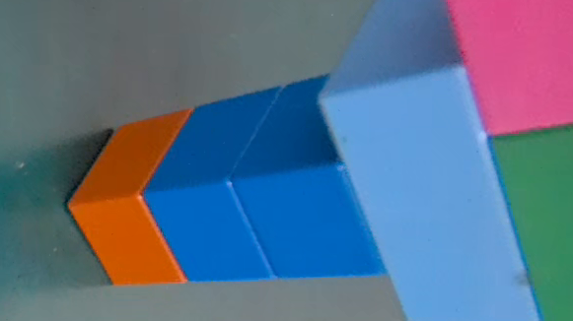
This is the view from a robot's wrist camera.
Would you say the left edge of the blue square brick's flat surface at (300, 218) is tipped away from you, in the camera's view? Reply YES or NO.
YES

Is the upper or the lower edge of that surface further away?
Lower.

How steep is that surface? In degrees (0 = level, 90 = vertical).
85 deg.

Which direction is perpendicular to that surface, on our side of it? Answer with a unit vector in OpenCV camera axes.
x=-0.38, y=0.54, z=-0.75

